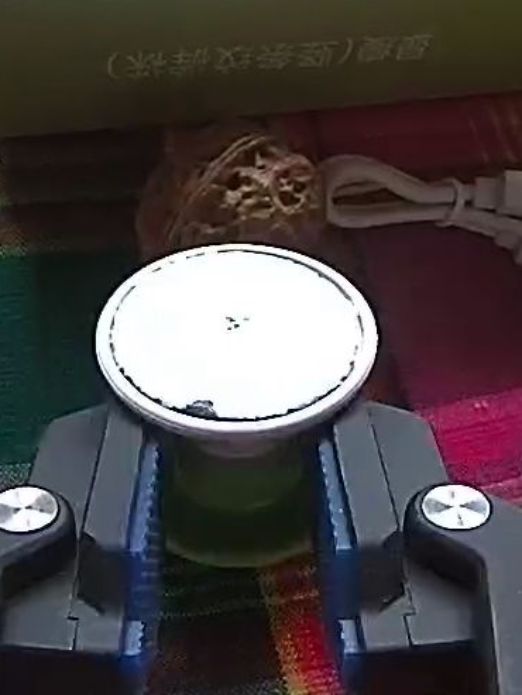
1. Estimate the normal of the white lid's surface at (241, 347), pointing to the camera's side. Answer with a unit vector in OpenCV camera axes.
[0.03, -0.64, -0.77]
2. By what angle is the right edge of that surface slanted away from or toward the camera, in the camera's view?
Away from the camera by 1 deg.
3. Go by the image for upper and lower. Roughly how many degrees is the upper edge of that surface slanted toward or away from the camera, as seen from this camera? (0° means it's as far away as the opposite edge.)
Away from the camera by 40 deg.
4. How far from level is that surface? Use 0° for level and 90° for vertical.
17 deg.
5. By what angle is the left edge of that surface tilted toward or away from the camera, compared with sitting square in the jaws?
Away from the camera by 1 deg.
